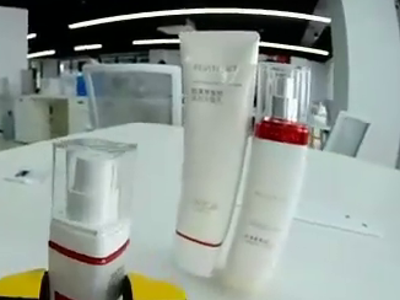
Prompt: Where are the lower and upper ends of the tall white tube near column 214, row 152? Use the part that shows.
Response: column 190, row 273 and column 217, row 29

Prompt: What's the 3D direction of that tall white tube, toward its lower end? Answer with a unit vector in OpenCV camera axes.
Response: [-0.10, 0.98, 0.17]

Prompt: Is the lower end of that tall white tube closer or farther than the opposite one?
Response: farther

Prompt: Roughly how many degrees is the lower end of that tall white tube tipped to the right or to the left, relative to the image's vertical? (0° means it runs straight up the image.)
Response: 6 deg left

